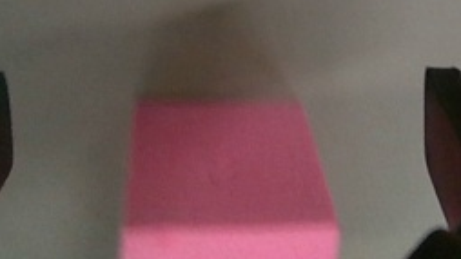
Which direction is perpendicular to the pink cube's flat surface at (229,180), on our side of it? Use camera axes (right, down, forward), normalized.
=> [0.11, -0.78, -0.61]
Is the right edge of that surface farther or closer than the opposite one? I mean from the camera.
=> farther
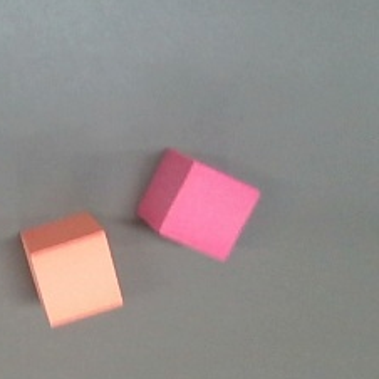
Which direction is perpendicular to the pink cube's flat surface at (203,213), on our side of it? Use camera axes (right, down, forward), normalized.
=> [0.35, 0.22, -0.91]
